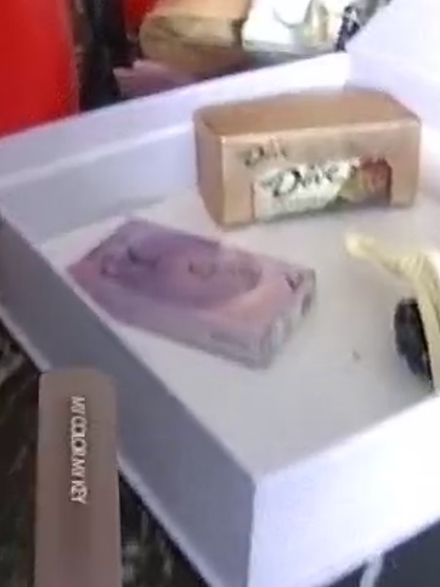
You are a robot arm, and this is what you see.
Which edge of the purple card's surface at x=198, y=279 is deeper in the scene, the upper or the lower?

Upper.

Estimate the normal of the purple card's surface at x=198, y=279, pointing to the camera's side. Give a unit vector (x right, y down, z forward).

(-0.01, -0.79, -0.61)

